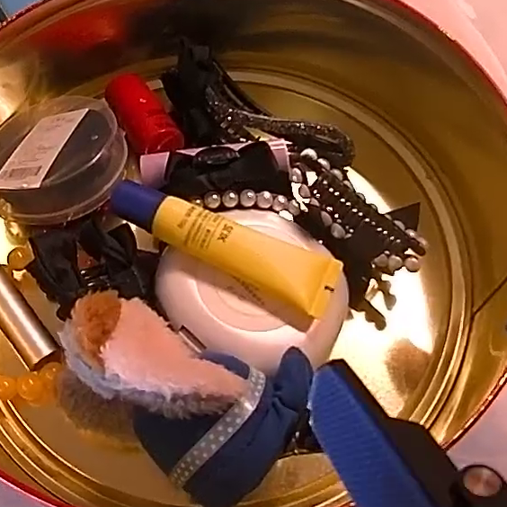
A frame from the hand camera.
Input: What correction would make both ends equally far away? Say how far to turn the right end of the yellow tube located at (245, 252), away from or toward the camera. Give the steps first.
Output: Ends: right (334, 294); left (155, 211)
Axis, left to right (right, down, forward): [0.91, 0.42, -0.03]
Result: turn it 3 degrees away from the camera
